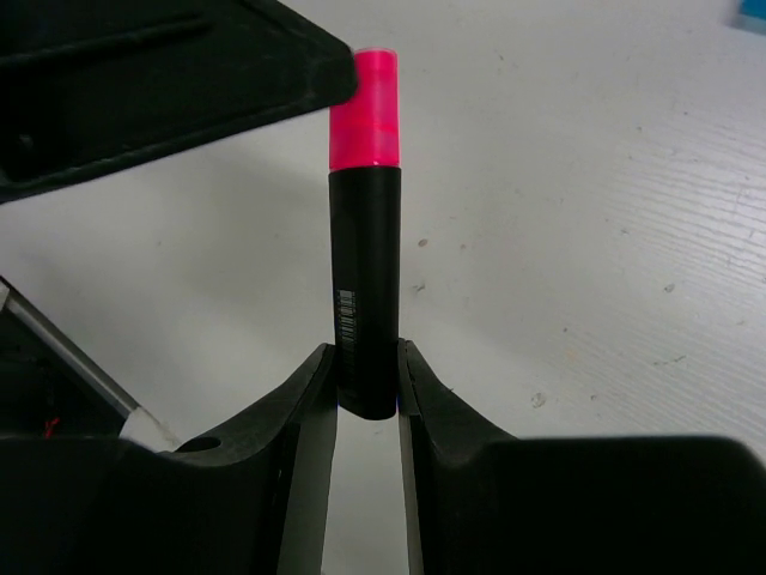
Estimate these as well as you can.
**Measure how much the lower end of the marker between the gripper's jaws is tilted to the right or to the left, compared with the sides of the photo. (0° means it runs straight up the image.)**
To the left by 1°

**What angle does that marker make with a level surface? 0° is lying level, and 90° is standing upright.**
11°

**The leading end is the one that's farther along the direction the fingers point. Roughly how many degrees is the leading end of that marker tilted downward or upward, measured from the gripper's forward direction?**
Upward by 47°

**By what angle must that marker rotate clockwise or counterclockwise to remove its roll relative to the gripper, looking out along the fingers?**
Turn it counterclockwise by 2°

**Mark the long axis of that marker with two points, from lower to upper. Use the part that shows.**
(364, 419) and (367, 49)

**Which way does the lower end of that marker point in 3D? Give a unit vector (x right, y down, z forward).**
[-0.01, 0.99, 0.12]

